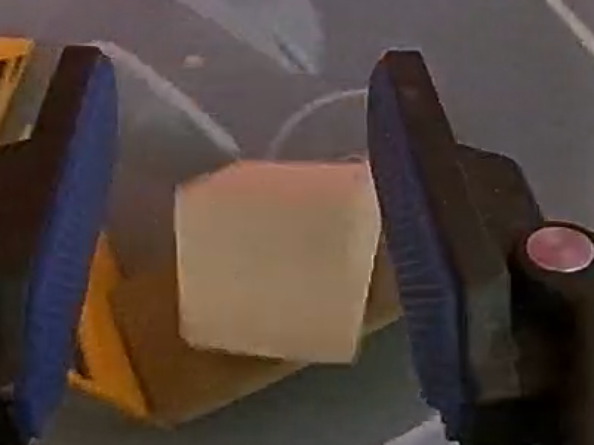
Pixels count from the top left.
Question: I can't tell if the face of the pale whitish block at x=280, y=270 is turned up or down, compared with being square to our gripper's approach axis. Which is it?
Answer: up

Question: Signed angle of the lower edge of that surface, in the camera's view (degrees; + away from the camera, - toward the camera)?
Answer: 26

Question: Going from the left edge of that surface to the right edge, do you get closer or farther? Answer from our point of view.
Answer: closer

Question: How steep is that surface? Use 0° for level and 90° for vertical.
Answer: 46°

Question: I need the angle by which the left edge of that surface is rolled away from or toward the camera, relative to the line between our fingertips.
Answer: 15° away

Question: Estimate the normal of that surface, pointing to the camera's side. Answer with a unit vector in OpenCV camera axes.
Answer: [-0.18, 0.38, -0.91]

